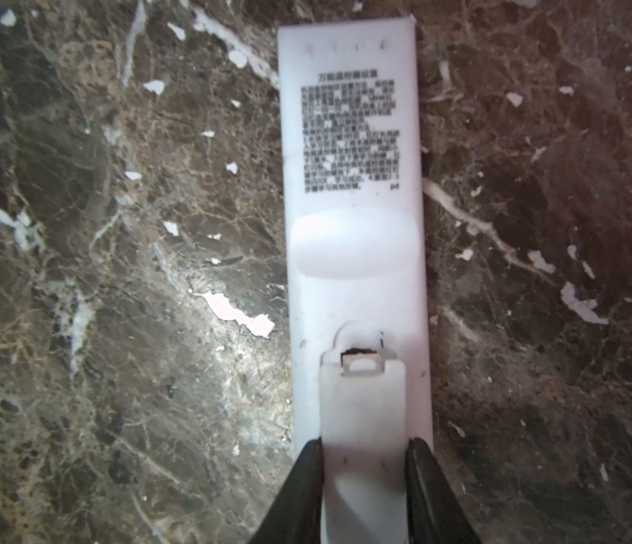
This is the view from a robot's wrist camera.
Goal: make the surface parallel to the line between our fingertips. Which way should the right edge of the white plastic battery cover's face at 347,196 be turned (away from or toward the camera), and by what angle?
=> Turn it away from the camera by 2 degrees.
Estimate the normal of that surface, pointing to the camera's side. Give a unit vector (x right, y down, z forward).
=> x=-0.17, y=-0.05, z=-0.98
